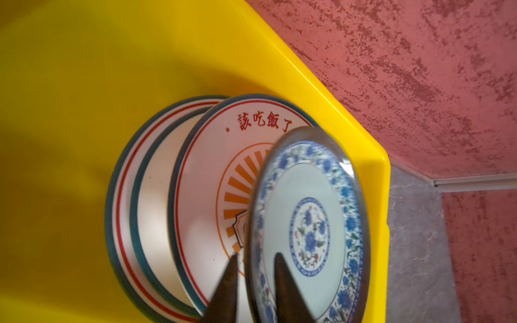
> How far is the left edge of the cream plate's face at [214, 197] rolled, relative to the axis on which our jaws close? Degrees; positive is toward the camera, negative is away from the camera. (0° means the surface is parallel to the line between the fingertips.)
37
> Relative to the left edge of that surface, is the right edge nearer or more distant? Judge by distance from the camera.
more distant
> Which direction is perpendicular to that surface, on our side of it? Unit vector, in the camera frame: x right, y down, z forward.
(0.62, -0.18, -0.76)
